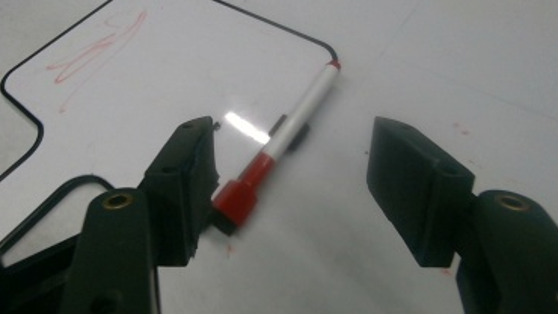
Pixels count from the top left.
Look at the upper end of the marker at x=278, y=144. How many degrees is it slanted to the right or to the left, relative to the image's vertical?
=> to the right by 37 deg
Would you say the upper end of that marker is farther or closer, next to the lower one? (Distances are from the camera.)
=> farther
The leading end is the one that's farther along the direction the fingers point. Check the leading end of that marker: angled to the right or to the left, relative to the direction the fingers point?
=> to the right
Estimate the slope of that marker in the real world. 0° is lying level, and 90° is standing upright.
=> 1 deg
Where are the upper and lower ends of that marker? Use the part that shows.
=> x=339, y=62 and x=216, y=226
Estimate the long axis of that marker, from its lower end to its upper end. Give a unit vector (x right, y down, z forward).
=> x=0.55, y=-0.75, z=0.36
